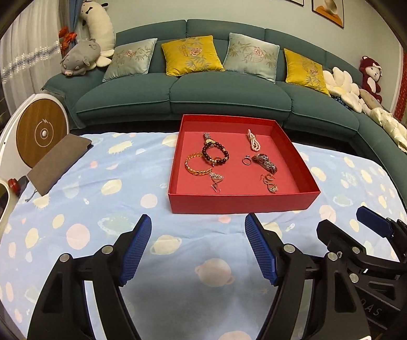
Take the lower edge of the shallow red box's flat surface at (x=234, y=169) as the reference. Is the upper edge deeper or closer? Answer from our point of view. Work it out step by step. Normal (right, down, forward): (0.04, -0.71, -0.71)
Result: deeper
